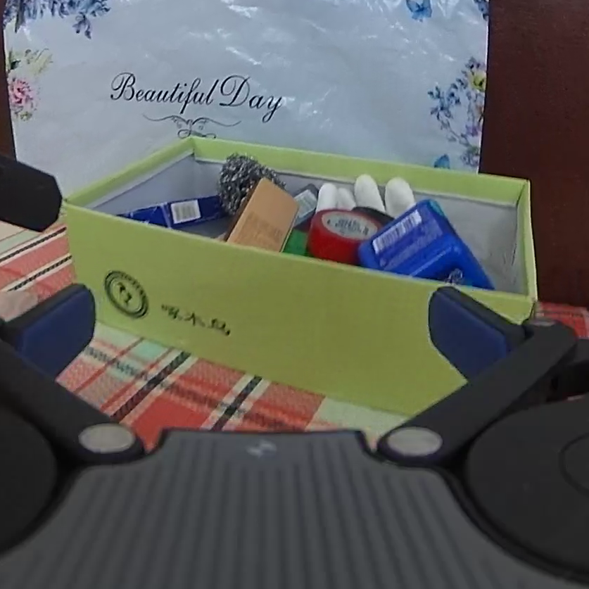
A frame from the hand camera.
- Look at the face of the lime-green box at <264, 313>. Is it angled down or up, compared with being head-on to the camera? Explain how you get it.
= Normal (right, down, forward): [-0.38, 0.53, -0.76]
Result: Down.
